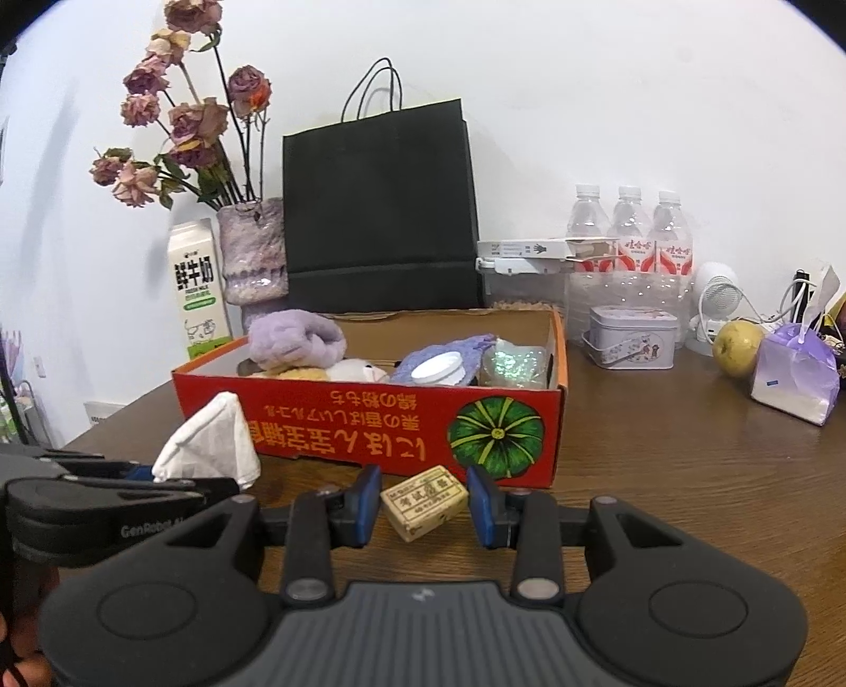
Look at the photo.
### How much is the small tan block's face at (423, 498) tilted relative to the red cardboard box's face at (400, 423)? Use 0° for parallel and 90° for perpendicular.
81°.

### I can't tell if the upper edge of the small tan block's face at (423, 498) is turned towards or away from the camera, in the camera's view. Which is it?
Away.

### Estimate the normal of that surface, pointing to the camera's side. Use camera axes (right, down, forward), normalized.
[0.07, -0.87, -0.49]

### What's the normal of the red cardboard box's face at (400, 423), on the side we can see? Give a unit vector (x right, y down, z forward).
[-0.28, 0.32, -0.90]

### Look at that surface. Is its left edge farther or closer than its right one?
Farther.

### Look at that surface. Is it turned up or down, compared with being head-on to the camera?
Down.

